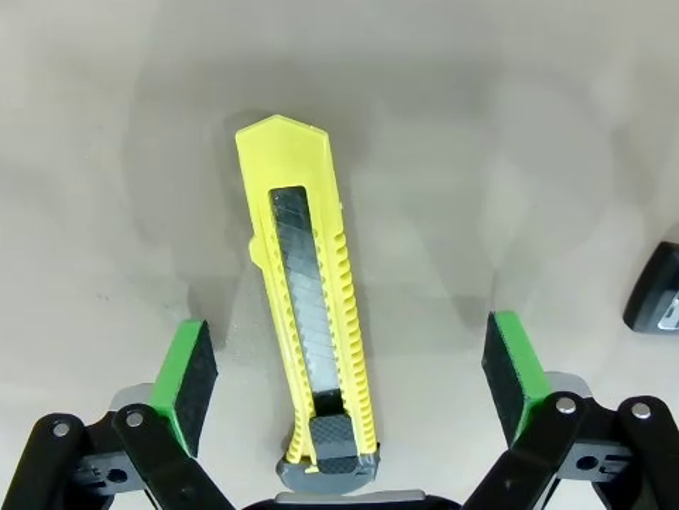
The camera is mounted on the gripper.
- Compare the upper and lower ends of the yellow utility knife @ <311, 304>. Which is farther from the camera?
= lower
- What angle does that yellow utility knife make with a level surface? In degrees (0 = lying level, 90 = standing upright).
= 2°
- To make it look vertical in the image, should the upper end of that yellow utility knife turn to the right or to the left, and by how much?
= turn it right by 11°
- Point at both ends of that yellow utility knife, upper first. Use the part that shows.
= <278, 115> and <349, 491>
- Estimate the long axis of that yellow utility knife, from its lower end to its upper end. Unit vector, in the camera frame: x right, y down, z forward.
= (-0.13, -0.88, -0.46)
